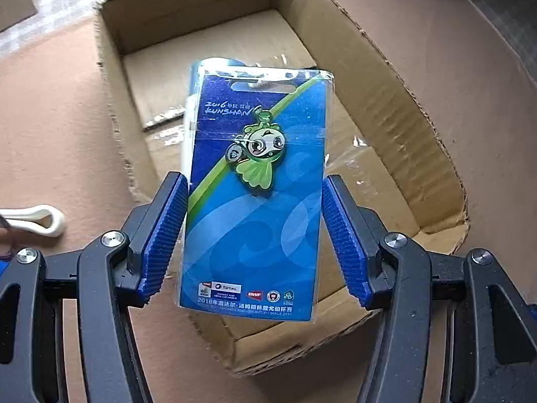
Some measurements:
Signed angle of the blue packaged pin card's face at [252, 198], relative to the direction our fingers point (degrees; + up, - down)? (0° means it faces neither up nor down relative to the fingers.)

33

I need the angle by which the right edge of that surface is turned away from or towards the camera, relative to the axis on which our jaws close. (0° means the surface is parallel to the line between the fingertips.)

Towards the camera by 5 degrees

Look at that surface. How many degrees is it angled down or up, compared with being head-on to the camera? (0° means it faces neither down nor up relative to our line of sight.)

Down by 1 degree

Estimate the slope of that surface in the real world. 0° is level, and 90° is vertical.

16 degrees

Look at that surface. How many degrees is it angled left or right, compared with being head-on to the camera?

Left by 5 degrees

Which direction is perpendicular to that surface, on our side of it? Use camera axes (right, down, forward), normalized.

(-0.03, 0.03, -1.00)

